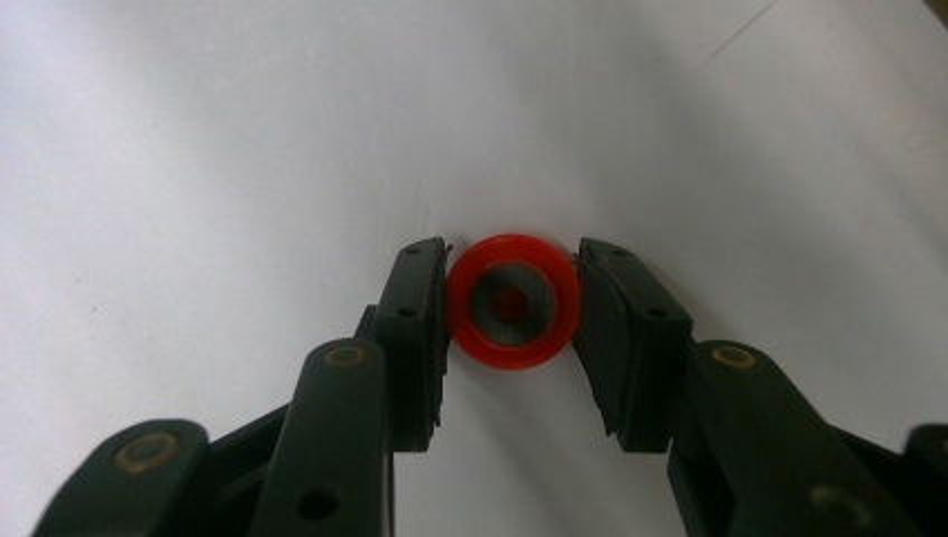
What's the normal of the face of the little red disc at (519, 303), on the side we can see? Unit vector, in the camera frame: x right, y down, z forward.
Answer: (-0.05, 0.02, -1.00)
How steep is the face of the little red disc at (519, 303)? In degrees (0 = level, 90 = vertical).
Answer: 1 degree
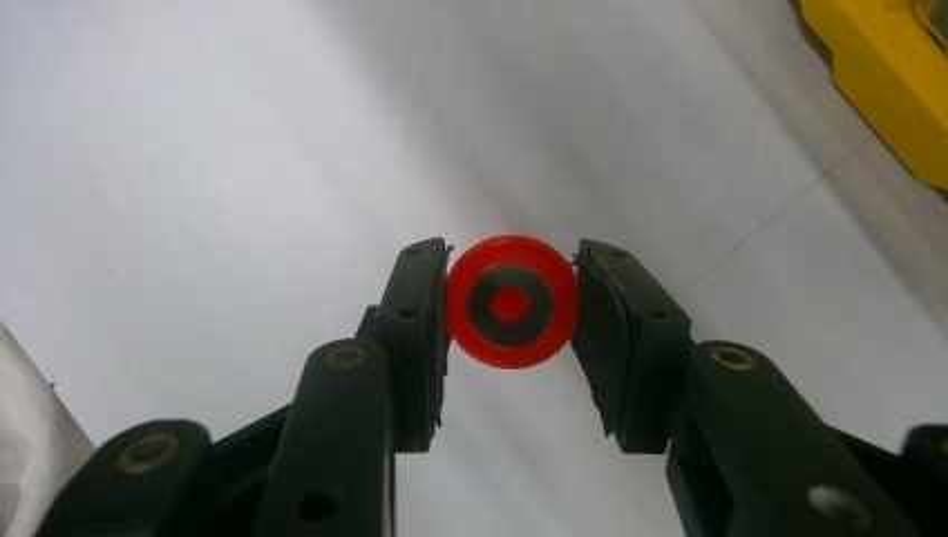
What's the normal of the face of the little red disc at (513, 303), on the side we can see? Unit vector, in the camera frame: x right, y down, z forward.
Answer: (-0.01, 0.15, -0.99)
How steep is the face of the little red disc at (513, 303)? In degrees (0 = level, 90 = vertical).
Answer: 11 degrees
